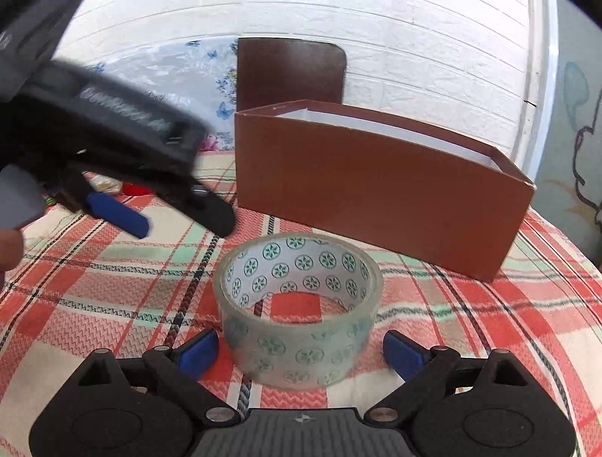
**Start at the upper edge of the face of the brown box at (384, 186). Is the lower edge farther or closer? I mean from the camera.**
Farther

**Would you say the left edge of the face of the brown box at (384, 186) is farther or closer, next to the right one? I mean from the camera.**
Farther

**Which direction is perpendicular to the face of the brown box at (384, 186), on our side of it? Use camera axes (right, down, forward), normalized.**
[-0.42, 0.48, -0.77]

